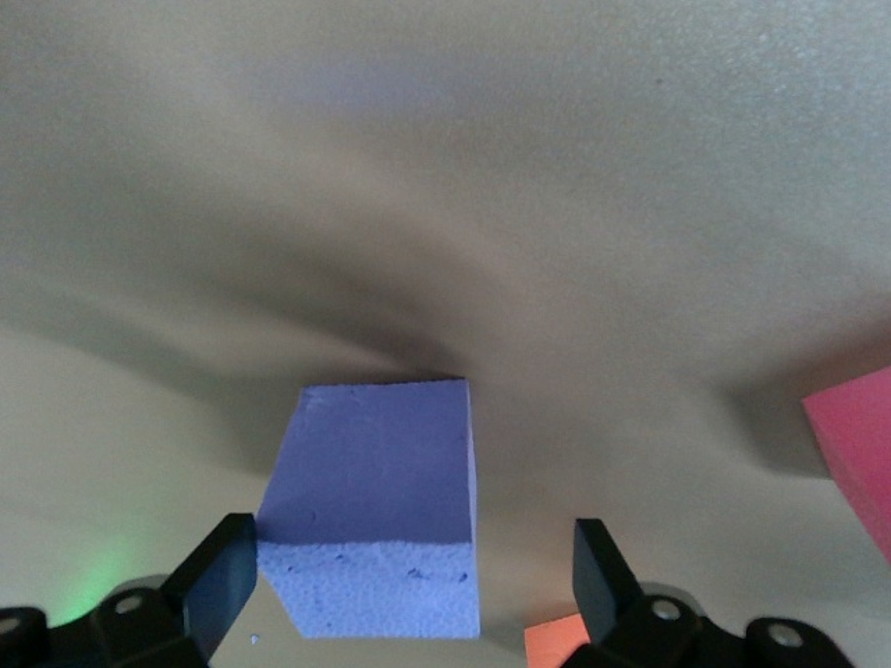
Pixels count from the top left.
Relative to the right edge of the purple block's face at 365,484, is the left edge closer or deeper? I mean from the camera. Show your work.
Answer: Normal (right, down, forward): (-0.07, -0.78, -0.63)
Result: deeper
